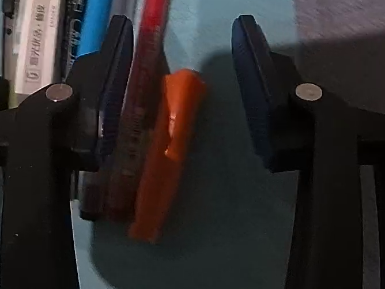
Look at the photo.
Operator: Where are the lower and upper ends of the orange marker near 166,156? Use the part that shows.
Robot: 143,241 and 188,69
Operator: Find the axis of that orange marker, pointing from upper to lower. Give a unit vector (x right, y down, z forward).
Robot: (-0.22, 0.97, 0.10)
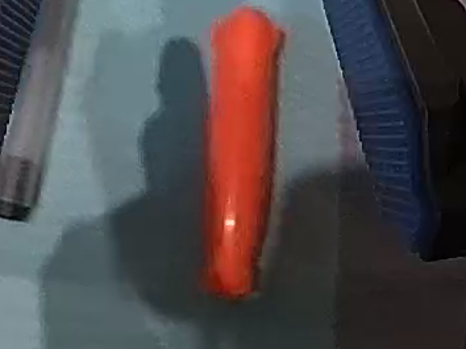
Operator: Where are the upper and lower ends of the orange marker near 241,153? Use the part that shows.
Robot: 248,7 and 233,298
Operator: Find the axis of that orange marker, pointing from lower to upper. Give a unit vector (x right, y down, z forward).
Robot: (0.04, -0.99, 0.16)
